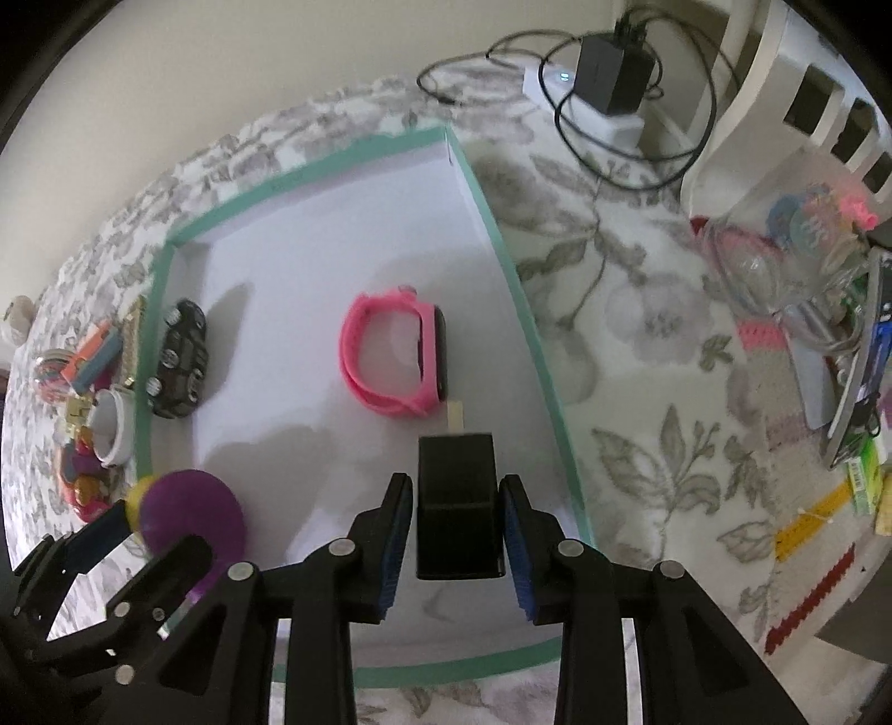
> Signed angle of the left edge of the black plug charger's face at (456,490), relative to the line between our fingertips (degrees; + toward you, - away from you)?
-3
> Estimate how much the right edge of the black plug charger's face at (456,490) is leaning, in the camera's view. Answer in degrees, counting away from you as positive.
-2
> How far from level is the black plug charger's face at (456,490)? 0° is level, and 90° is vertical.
19 degrees
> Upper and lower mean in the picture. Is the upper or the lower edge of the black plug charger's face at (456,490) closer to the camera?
The lower edge
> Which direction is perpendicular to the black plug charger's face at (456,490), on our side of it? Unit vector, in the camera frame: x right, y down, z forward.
[-0.06, -0.61, -0.79]
